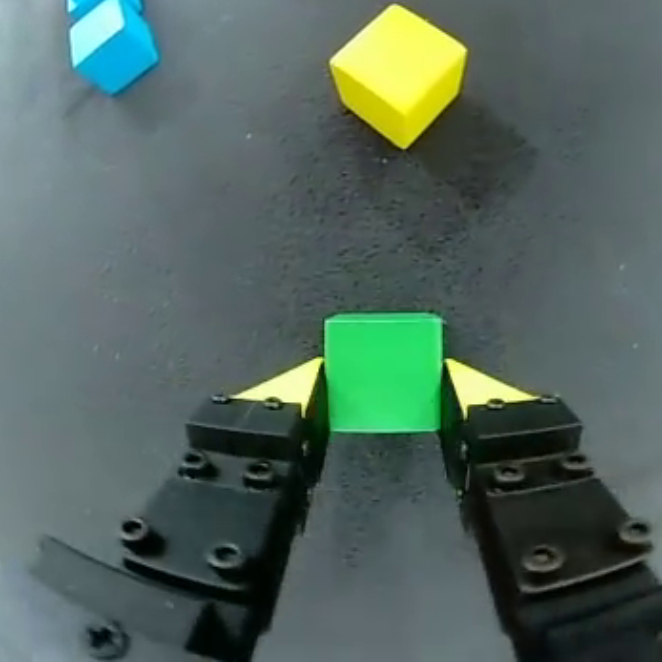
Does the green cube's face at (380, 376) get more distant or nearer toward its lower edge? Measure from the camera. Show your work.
Normal (right, down, forward): x=-0.16, y=0.11, z=-0.98
Result: more distant
